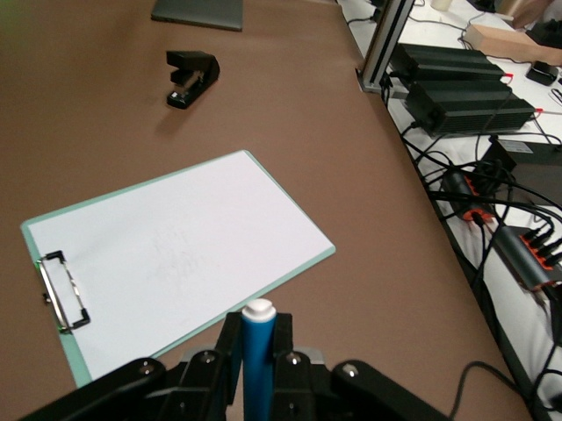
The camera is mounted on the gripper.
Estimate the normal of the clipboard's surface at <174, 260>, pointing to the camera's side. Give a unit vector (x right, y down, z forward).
[0.17, -0.65, -0.74]

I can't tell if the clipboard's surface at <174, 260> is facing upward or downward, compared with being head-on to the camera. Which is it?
Up.

